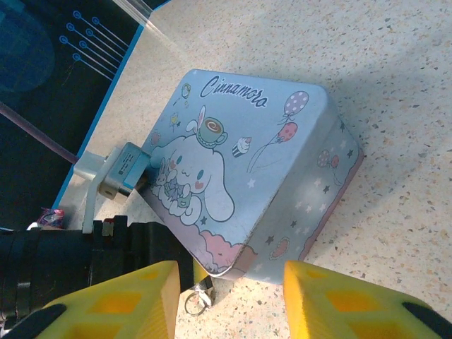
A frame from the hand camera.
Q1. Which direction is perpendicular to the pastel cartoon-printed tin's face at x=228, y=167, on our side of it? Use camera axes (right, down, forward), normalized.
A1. [-0.63, -0.38, -0.67]

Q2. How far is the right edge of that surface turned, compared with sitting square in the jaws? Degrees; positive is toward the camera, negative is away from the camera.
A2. 38

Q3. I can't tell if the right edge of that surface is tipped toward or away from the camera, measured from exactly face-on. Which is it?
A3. Toward the camera.

